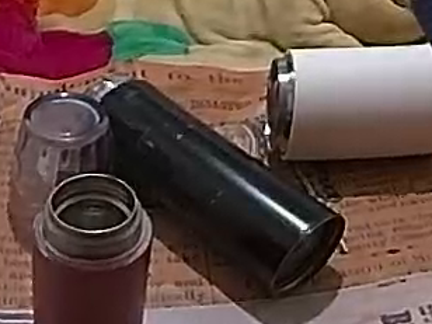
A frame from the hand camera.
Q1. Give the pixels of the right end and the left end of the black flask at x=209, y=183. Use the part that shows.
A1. x=320, y=272 and x=101, y=89

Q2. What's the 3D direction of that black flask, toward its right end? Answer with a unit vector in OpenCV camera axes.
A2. x=0.66, y=0.57, z=-0.49

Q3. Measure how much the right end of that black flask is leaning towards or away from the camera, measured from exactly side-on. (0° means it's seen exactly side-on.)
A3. Towards by 30°.

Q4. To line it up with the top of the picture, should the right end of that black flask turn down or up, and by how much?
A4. Turn it up by 40°.

